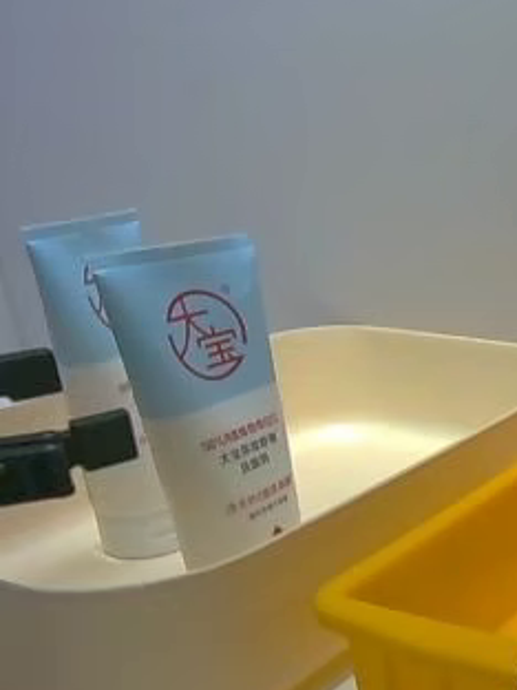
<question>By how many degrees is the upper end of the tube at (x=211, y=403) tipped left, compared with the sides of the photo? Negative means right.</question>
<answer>13</answer>
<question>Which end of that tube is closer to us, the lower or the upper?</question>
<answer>Upper</answer>
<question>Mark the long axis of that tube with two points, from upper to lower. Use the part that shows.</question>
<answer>(x=174, y=240) and (x=246, y=558)</answer>
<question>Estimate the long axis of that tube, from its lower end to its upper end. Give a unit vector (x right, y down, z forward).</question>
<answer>(-0.14, -0.95, -0.28)</answer>
